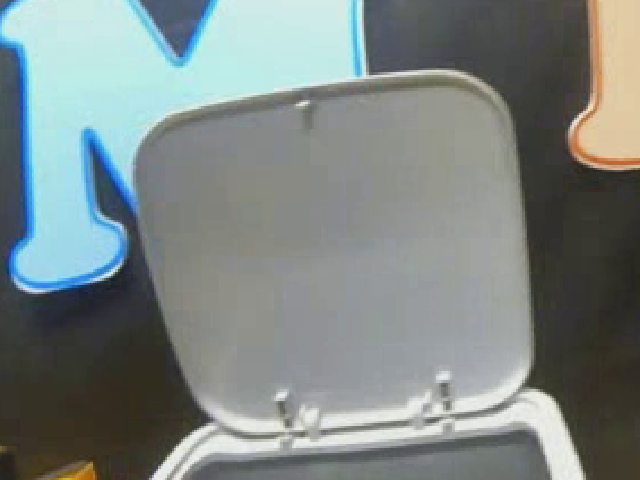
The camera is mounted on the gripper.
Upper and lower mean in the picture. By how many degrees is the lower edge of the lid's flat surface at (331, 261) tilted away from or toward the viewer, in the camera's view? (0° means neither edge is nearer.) Away by 18°.
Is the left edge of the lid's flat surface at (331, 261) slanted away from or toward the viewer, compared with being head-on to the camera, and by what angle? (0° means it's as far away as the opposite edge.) Away by 7°.
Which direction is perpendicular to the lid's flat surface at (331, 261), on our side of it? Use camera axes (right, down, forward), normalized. [-0.14, 0.27, -0.95]
